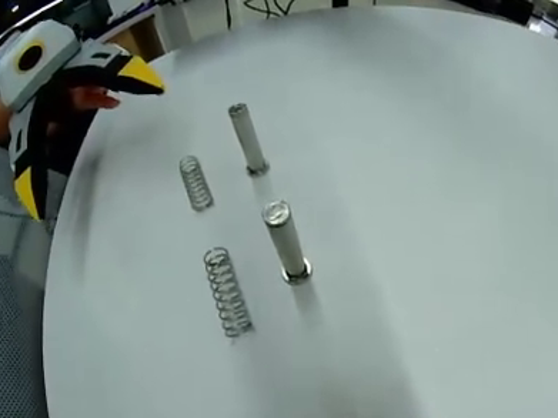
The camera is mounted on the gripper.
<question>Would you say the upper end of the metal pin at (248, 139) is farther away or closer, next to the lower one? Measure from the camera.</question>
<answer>Closer</answer>
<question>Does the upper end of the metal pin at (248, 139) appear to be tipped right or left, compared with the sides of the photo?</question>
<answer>Left</answer>
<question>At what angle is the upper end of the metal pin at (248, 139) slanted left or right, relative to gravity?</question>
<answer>0 deg</answer>
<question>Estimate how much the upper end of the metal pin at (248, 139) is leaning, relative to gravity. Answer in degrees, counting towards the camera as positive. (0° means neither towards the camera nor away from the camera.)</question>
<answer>2</answer>
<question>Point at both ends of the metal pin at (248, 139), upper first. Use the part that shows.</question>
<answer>(236, 104) and (260, 175)</answer>
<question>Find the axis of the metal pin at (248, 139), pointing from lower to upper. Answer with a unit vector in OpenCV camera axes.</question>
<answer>x=-0.20, y=-0.58, z=-0.79</answer>
